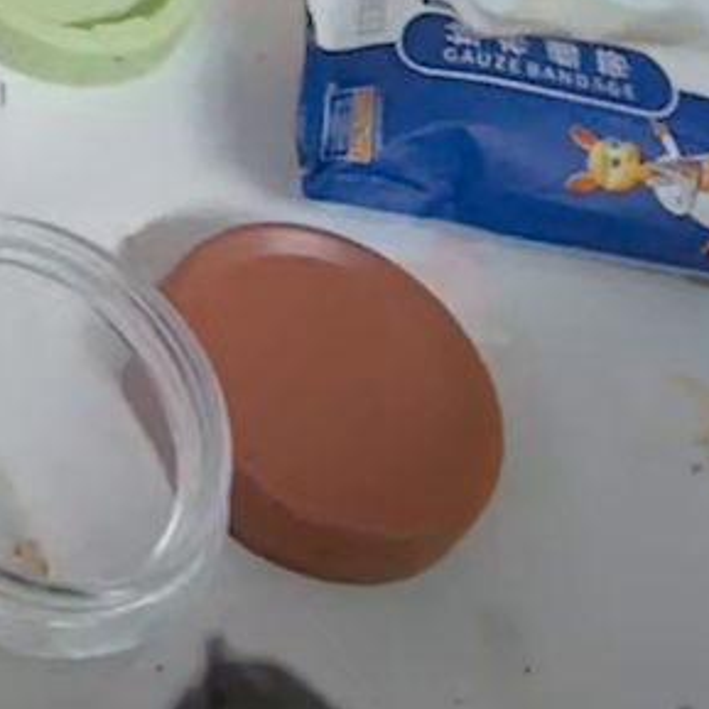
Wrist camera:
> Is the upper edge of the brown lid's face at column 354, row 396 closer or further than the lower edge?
Further.
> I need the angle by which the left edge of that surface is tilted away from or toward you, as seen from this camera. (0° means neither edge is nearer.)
26° toward.
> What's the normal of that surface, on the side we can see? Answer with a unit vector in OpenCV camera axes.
[0.38, -0.49, -0.79]
